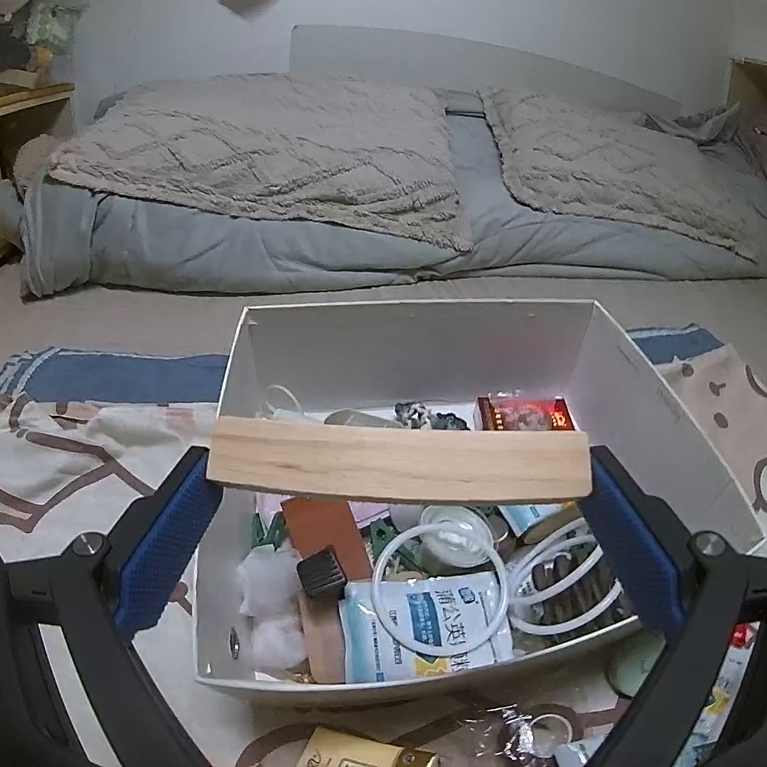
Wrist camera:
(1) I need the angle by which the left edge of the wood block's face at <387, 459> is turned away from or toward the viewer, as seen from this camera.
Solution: Away by 2 deg.
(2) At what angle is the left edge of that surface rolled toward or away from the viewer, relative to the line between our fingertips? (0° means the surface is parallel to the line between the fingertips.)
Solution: Away by 2 deg.
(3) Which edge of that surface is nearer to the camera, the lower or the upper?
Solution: Lower.
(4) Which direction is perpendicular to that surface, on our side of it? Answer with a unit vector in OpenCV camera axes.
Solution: (-0.04, -0.42, -0.90)
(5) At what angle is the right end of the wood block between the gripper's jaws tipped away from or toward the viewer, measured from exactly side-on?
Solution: Toward by 1 deg.
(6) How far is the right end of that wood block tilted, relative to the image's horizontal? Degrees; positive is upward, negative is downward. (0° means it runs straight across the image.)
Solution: -2
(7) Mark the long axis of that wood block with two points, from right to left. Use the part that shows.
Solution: <591, 465> and <209, 450>
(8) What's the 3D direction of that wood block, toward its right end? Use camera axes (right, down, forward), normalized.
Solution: (1.00, 0.04, -0.07)
